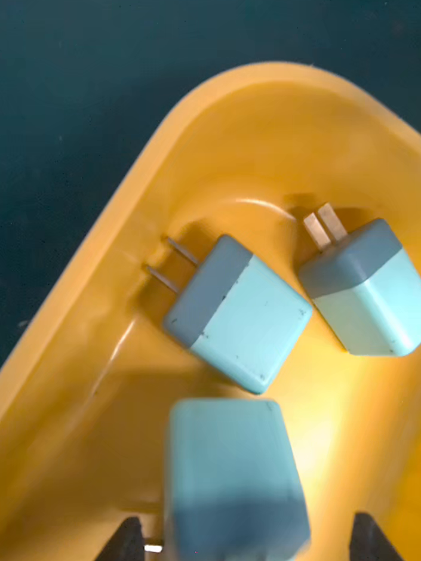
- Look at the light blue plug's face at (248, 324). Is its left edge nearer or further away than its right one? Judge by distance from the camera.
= Nearer.
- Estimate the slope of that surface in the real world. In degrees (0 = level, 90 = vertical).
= 3 degrees.
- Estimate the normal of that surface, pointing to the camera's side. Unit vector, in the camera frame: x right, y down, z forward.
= (0.23, -0.11, -0.97)
